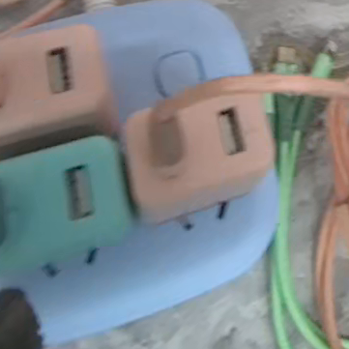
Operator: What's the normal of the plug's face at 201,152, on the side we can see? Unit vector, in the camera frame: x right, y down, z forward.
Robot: (0.02, -0.09, -1.00)
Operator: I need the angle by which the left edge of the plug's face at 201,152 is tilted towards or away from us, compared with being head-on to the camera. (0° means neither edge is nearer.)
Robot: towards us by 3°
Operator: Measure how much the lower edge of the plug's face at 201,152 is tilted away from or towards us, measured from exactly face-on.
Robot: towards us by 7°
